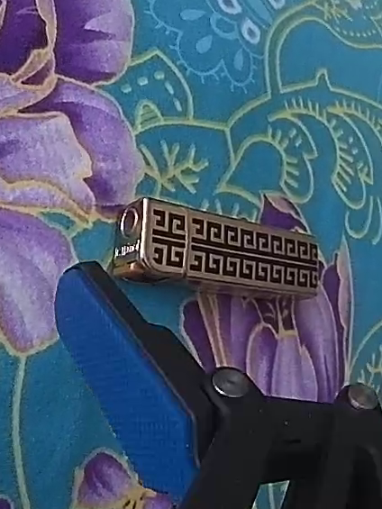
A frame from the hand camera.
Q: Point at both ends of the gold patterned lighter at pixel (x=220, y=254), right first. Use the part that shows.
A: (x=323, y=272) and (x=115, y=234)
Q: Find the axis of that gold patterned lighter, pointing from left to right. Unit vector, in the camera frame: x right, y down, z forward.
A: [0.78, 0.16, 0.60]
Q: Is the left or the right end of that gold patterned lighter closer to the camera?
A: the left end
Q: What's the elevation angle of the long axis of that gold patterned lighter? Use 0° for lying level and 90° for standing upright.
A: 0°
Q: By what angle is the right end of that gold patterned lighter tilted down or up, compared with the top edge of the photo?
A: 10° down
